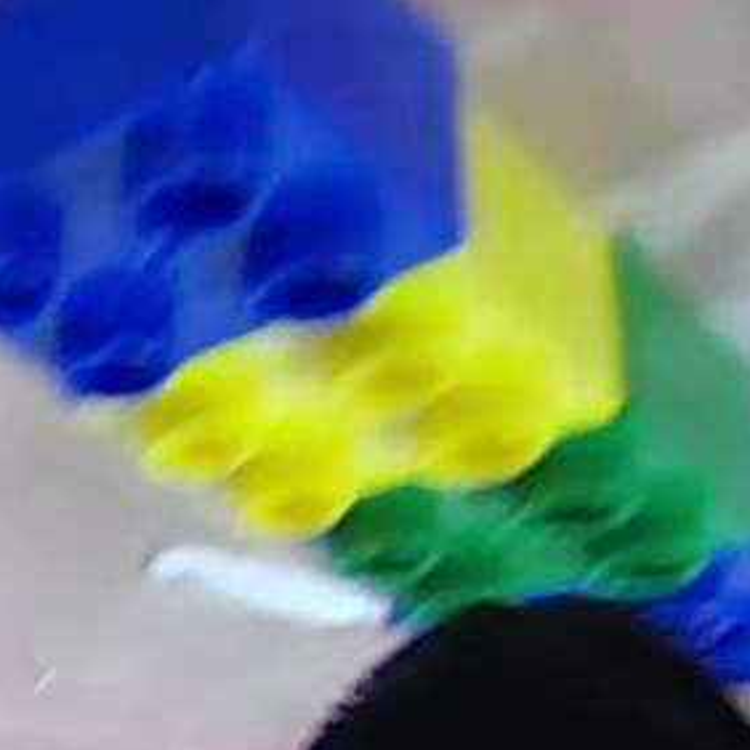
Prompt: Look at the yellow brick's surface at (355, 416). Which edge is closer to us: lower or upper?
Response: the upper edge

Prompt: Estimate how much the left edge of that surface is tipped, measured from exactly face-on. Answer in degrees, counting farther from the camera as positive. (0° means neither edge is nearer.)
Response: -4

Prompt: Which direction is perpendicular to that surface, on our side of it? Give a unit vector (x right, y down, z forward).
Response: (0.05, 0.82, -0.58)

